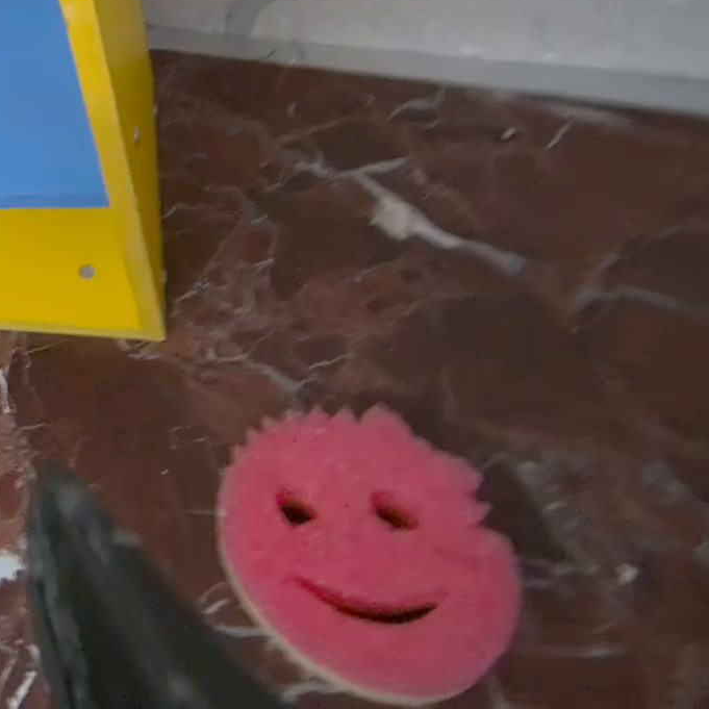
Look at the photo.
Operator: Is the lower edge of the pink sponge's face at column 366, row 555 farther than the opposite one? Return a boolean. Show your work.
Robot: Normal (right, down, forward): (0.07, -0.43, -0.90)
Result: False
